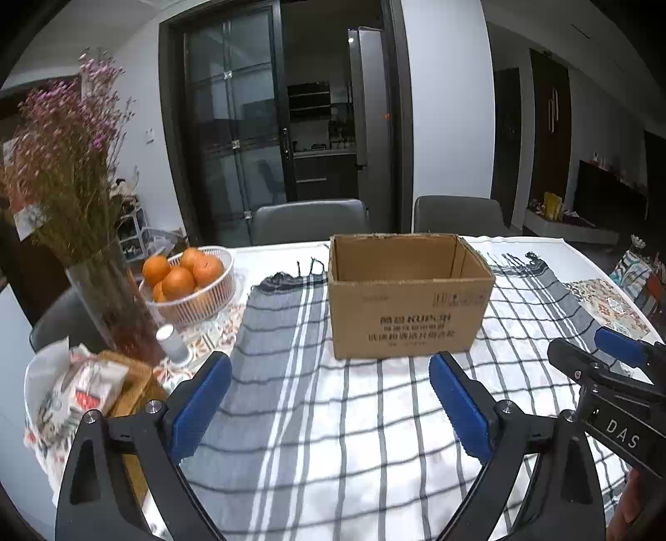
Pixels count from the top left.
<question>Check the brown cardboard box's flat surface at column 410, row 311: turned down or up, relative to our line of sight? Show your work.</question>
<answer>Normal (right, down, forward): x=-0.05, y=0.53, z=-0.85
Result: down</answer>
